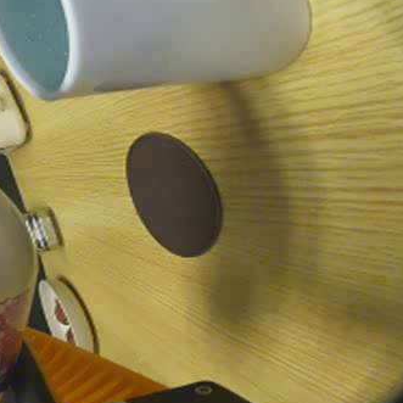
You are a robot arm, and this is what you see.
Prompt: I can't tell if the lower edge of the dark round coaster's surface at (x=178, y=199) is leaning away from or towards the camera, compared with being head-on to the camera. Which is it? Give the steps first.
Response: Normal (right, down, forward): [-0.73, 0.32, -0.61]
Result: away from the camera

